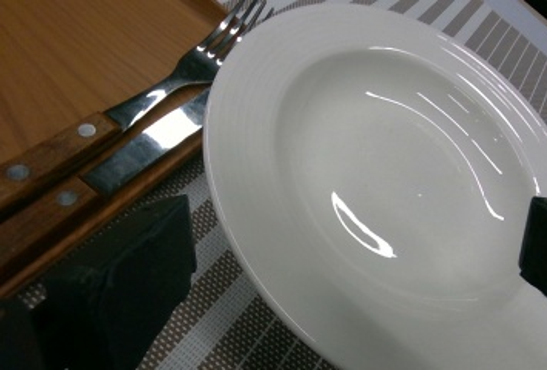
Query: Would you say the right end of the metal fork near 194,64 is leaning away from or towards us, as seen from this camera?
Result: Away.
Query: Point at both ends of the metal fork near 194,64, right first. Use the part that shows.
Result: 266,3 and 120,127
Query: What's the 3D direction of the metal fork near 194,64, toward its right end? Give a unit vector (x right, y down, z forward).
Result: x=0.52, y=-0.73, z=0.44
